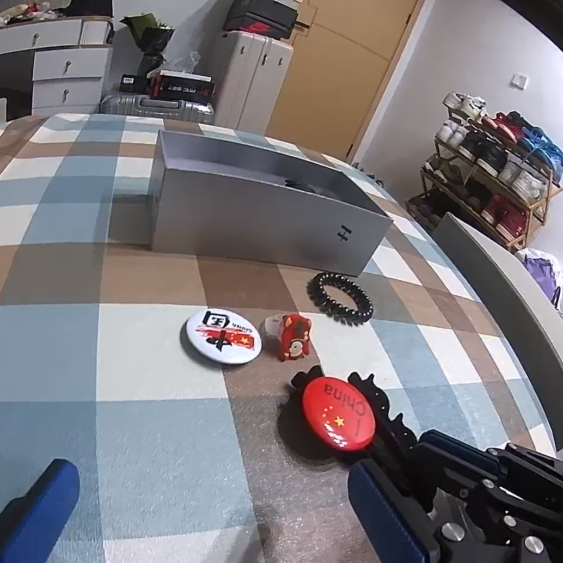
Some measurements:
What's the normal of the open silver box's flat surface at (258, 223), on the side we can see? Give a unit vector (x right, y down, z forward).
(0.30, 0.65, -0.70)
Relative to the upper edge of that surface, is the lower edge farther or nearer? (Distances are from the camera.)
farther
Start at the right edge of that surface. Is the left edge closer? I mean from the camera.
yep
